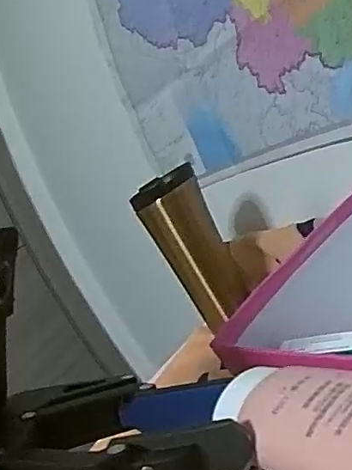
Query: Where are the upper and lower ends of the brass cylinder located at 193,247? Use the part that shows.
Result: 159,175 and 232,318
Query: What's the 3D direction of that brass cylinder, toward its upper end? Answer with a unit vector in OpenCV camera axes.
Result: (-0.48, -0.84, -0.24)
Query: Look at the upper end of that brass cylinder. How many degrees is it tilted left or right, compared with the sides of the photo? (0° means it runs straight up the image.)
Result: Left by 27°.
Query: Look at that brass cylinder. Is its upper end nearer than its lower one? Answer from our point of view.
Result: Yes.
